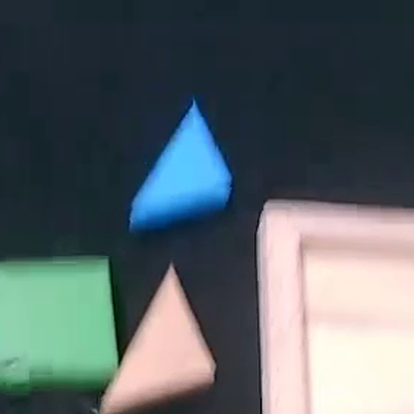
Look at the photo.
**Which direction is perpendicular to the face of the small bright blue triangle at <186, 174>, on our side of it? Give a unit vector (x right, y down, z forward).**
(0.10, -0.55, -0.83)

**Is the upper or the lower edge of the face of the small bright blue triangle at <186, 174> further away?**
Upper

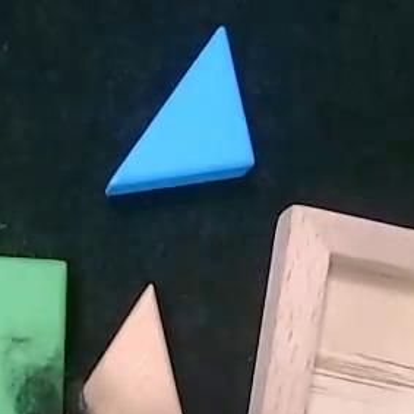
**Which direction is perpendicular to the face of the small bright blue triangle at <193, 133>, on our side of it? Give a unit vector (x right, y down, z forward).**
(0.22, -0.28, -0.93)

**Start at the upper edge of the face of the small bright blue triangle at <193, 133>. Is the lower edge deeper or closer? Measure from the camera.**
Closer

